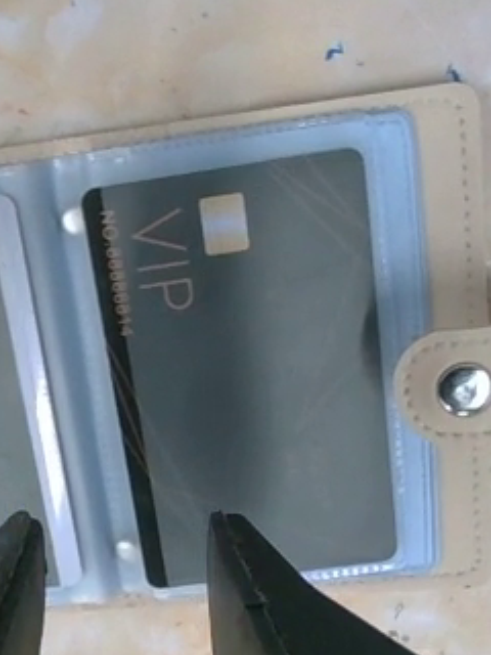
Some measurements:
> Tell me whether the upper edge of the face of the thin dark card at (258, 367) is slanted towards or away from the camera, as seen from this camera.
towards the camera
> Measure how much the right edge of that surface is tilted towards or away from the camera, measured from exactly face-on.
3 degrees away from the camera
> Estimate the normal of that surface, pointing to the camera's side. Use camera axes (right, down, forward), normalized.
[0.03, 0.20, -0.98]
